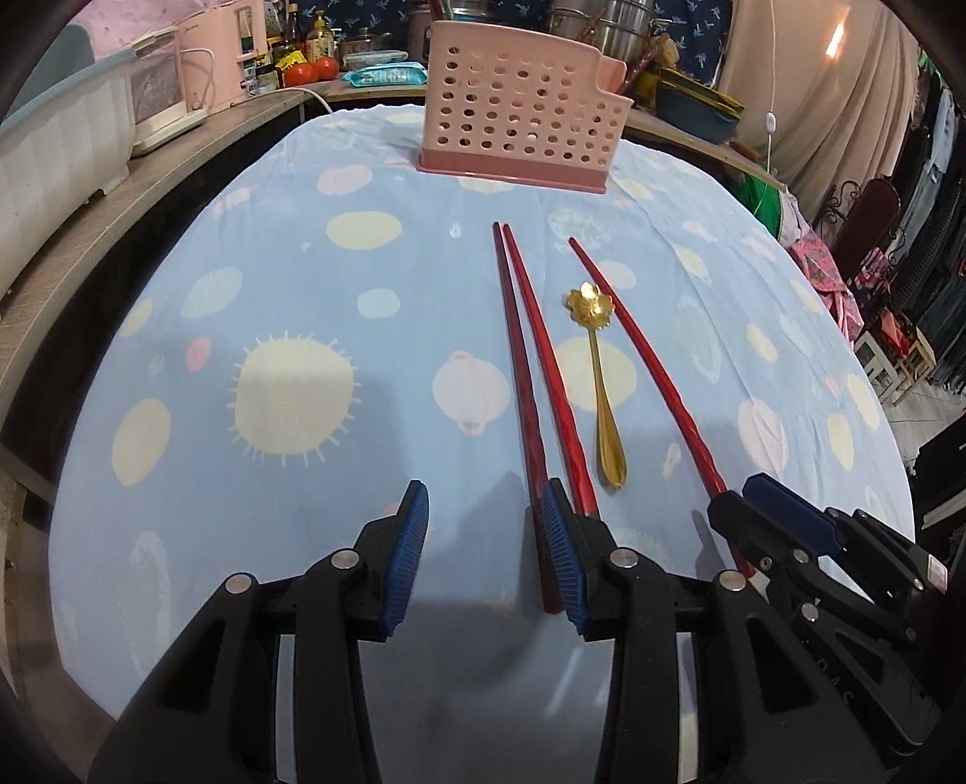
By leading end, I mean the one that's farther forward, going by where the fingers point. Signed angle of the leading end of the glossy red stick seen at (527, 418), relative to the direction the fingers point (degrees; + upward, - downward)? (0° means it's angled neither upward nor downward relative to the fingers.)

41

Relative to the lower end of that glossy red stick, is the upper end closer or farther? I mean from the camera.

Farther

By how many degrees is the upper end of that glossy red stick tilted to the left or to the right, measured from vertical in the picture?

8° to the left

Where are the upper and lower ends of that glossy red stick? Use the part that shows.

(496, 222) and (550, 614)

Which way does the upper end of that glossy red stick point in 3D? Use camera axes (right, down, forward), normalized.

x=-0.06, y=-0.83, z=0.55

